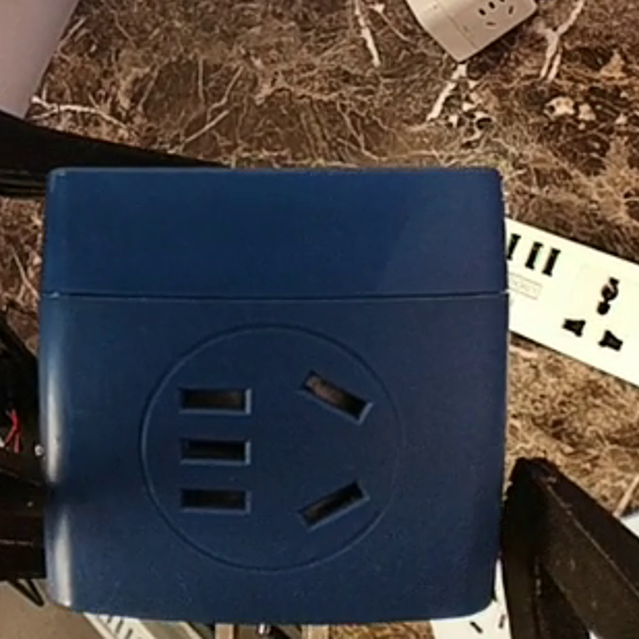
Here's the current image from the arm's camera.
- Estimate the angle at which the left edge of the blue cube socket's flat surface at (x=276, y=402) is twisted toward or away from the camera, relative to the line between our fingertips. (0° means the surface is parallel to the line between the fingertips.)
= away by 5°
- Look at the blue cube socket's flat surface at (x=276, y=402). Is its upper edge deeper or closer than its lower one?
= closer
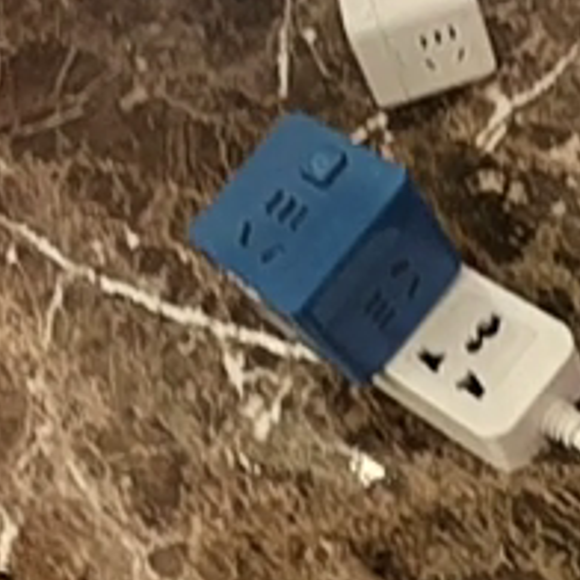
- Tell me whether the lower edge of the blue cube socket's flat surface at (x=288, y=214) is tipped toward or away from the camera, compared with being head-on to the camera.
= toward
